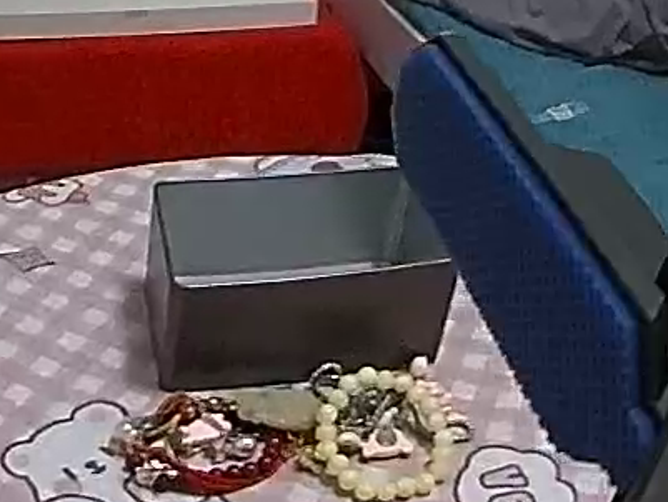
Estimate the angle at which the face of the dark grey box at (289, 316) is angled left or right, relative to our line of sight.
right by 16 degrees

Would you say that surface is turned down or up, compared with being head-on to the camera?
down

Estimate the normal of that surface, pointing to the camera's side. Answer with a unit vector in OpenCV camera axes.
[0.27, 0.56, -0.78]

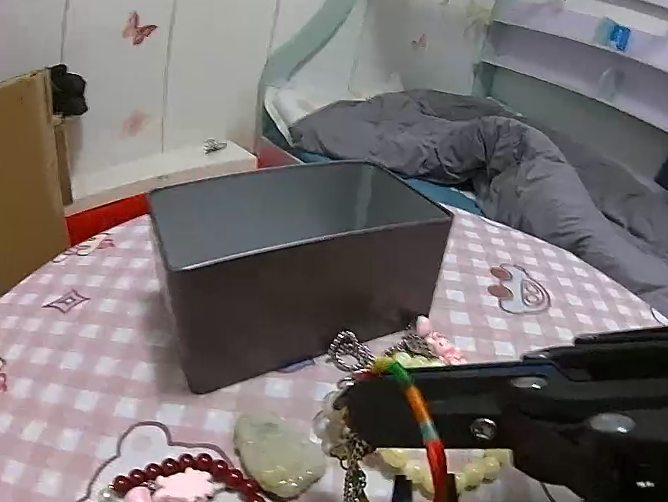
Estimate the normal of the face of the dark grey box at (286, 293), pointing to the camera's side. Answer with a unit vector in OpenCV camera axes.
[0.45, 0.46, -0.76]

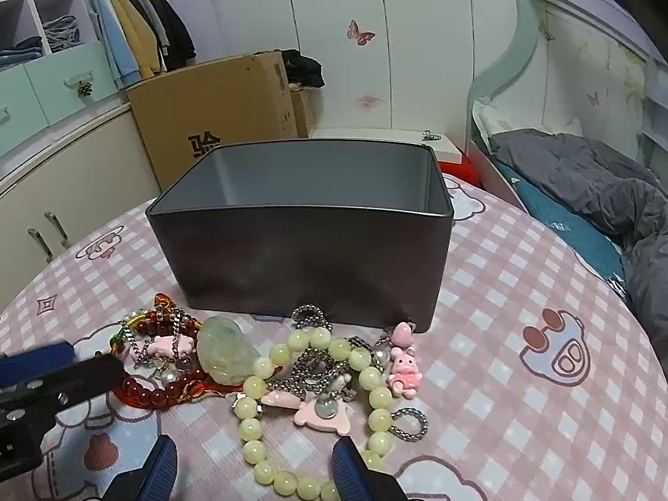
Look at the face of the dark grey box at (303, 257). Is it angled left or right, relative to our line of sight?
left

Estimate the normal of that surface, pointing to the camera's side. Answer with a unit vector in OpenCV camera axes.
[-0.15, 0.58, -0.80]

